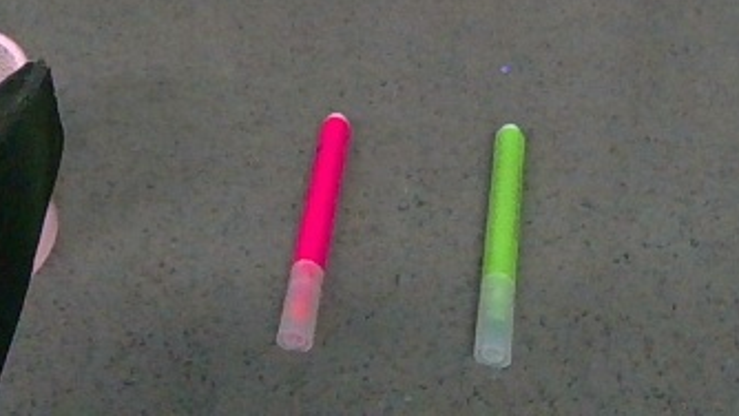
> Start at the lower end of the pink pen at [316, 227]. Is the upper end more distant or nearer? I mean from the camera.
more distant
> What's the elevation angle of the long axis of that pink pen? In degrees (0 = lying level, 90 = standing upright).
3°
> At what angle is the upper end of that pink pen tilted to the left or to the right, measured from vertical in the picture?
12° to the right
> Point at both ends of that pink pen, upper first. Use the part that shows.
[340, 114] and [291, 350]
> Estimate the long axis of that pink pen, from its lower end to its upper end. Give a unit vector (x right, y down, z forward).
x=0.13, y=-0.78, z=0.61
